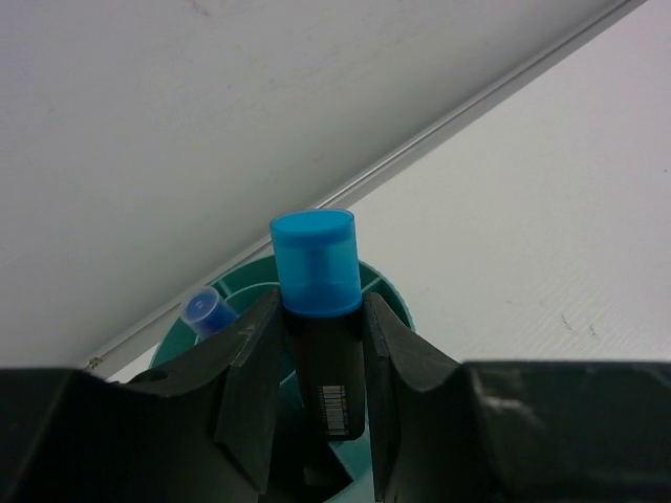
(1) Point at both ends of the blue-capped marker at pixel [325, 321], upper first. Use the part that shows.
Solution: [314, 209] and [336, 441]
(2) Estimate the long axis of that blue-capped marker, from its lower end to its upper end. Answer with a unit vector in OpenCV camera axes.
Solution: (-0.07, -0.91, -0.40)
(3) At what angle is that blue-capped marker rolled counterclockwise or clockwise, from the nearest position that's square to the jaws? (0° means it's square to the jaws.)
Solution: 4 degrees counterclockwise
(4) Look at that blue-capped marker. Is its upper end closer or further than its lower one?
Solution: Closer
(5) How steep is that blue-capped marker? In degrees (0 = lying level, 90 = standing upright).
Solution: 64 degrees
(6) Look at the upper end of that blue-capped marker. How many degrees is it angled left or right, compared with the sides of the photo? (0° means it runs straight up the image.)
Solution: 5 degrees left
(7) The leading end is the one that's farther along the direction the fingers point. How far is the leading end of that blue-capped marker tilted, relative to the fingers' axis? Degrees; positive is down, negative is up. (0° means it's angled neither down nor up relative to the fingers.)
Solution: -64
